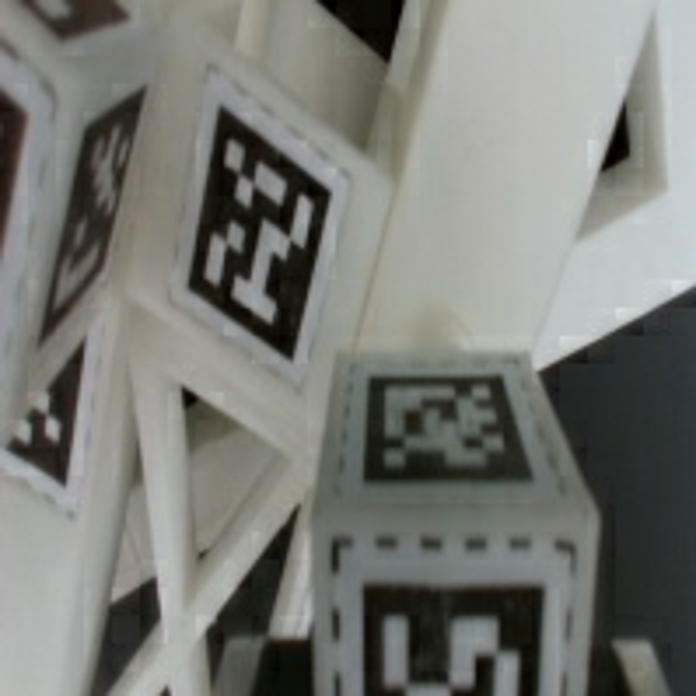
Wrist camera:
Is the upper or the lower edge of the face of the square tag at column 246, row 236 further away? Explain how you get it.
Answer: Normal (right, down, forward): [-0.06, 0.35, -0.93]
Result: The lower edge
